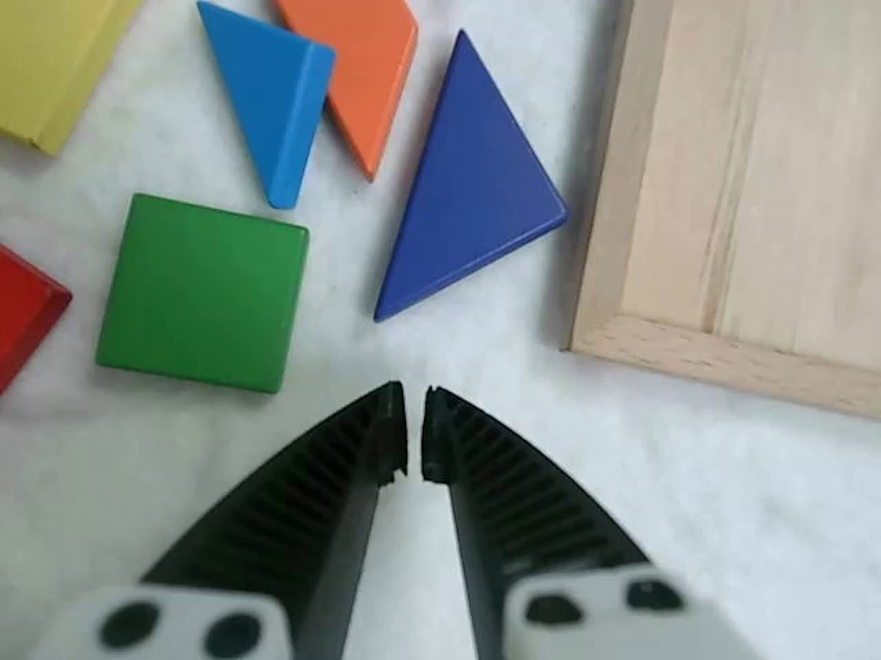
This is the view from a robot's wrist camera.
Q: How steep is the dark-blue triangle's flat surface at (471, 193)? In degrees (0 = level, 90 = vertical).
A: 2°
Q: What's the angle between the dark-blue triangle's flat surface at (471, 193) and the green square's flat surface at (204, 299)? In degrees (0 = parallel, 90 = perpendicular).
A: 3°
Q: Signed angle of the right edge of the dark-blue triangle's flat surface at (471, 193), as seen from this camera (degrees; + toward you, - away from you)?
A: -7
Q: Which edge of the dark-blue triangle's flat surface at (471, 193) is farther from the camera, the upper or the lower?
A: upper
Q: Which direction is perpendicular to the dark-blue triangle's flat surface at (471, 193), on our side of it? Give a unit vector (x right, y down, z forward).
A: [0.06, -0.08, -0.99]
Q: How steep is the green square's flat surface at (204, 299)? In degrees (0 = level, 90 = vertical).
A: 0°
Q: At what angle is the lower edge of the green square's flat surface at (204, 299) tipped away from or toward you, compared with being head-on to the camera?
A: 6° toward
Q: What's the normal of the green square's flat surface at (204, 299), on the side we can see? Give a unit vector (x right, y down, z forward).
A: [0.10, -0.05, -0.99]
